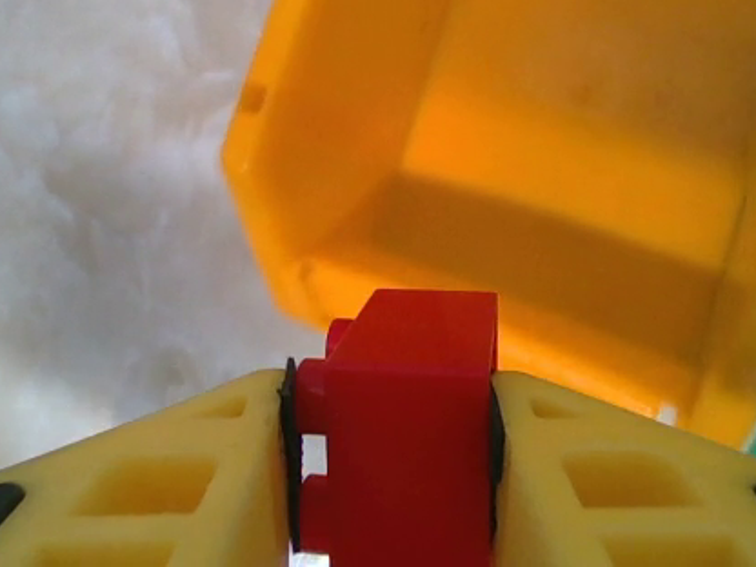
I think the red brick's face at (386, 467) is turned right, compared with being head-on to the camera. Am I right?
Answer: no
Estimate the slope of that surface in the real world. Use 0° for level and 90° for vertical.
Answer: 20 degrees
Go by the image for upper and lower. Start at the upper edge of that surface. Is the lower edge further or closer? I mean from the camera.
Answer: further
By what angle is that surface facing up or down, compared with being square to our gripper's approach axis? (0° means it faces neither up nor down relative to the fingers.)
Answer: 21 degrees up
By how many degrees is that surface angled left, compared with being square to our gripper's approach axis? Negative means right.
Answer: 10
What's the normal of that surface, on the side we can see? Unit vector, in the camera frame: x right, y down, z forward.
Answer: [-0.17, 0.28, -0.94]
